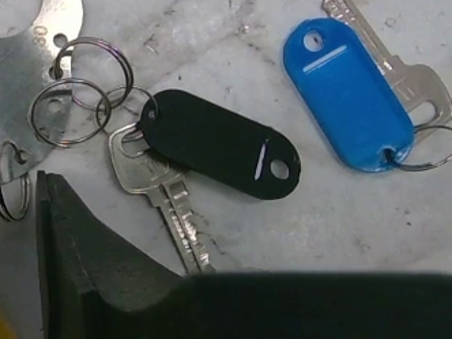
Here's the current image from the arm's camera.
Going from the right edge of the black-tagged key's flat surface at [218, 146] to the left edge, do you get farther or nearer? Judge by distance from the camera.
Nearer.
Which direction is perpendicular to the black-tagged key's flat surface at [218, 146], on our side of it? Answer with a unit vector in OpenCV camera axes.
(0.36, -0.08, -0.93)
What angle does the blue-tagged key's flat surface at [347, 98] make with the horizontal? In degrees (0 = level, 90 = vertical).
9°.
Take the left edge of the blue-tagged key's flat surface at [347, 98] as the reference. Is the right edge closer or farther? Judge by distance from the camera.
Farther.
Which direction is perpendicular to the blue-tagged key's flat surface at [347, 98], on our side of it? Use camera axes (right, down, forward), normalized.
(0.21, 0.03, -0.98)
